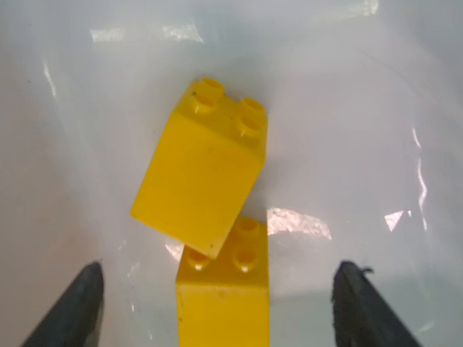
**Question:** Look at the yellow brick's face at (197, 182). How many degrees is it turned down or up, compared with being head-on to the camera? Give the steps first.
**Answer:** Normal (right, down, forward): x=-0.06, y=0.46, z=-0.89
Result: Down by 29°.

